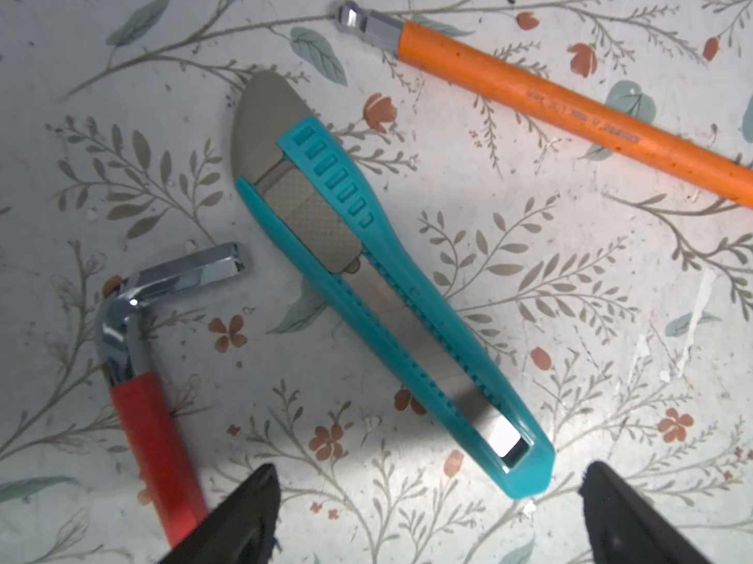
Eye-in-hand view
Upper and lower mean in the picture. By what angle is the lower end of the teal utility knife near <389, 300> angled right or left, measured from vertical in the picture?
39 degrees right

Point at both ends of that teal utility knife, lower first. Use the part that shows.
<543, 490> and <224, 98>

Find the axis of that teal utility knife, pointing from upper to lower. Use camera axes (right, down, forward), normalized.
[0.65, 0.76, 0.05]

